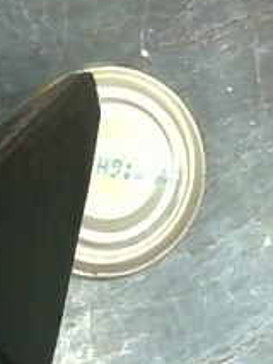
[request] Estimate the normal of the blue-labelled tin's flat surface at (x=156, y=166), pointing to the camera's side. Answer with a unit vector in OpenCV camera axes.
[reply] (0.29, -0.01, -0.96)
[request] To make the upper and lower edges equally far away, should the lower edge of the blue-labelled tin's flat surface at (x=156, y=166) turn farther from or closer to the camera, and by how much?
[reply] turn it farther from the camera by 2°
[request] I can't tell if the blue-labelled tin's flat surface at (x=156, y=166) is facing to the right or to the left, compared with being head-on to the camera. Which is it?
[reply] right
